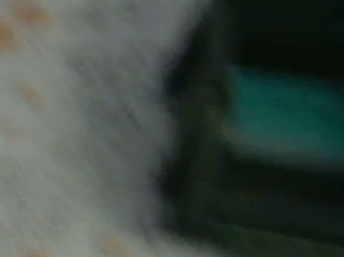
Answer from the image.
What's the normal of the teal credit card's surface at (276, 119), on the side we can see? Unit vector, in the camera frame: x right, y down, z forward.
(0.39, -0.59, -0.71)
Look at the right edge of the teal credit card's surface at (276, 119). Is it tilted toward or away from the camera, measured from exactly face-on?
away
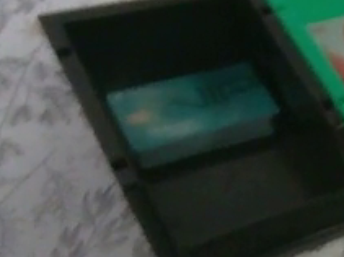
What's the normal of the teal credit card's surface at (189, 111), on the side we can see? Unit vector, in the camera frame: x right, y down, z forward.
(-0.19, -0.63, -0.75)
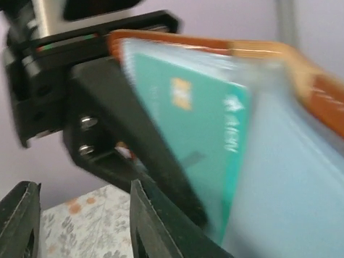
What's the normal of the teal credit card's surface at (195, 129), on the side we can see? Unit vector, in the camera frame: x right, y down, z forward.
(-0.71, 0.30, -0.64)
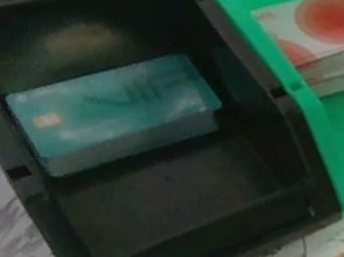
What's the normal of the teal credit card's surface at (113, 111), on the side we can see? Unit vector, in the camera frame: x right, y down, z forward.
(-0.16, -0.64, -0.75)
